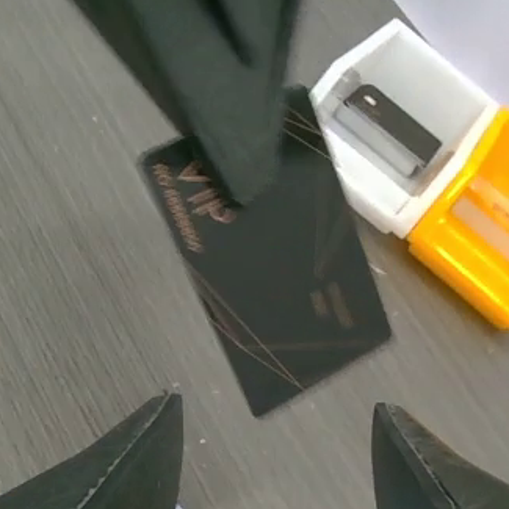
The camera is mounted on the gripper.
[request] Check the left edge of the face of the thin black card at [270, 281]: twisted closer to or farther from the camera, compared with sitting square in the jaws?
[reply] Closer.
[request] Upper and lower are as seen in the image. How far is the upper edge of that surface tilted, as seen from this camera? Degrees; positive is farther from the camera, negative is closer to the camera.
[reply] -11
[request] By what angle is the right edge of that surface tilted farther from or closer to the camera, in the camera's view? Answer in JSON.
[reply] {"direction": "farther", "degrees": 20}
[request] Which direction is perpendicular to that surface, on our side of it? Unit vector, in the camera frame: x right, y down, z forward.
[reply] [0.31, 0.14, -0.94]
